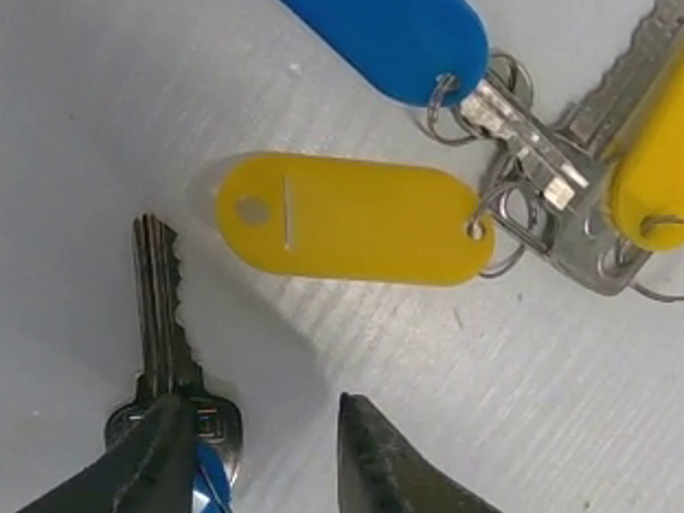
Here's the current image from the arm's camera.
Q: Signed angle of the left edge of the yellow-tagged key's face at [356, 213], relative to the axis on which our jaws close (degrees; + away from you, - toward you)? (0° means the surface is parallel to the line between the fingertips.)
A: -14
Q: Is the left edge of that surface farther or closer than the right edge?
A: closer
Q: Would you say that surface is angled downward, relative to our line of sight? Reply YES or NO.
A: NO
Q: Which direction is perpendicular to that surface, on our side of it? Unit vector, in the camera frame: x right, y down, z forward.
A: [0.30, -0.29, -0.91]
